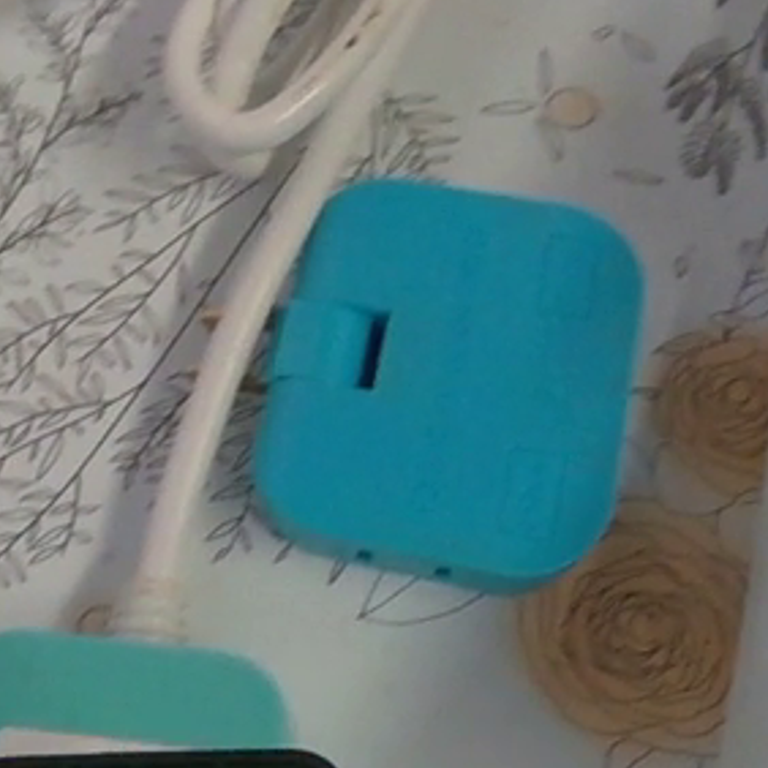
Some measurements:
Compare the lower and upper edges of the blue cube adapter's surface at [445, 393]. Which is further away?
upper
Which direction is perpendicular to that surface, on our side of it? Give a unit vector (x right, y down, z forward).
(0.05, -0.36, -0.93)
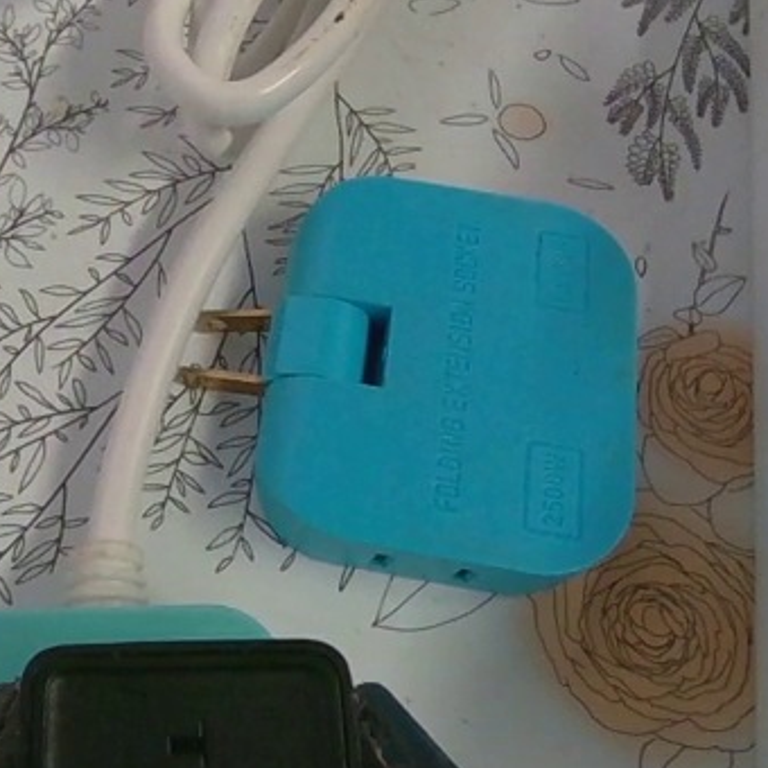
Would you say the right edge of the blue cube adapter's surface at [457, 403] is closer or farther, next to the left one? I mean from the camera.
farther
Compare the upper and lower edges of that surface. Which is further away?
upper
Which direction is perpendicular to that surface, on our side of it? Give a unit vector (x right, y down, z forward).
(0.19, -0.39, -0.90)
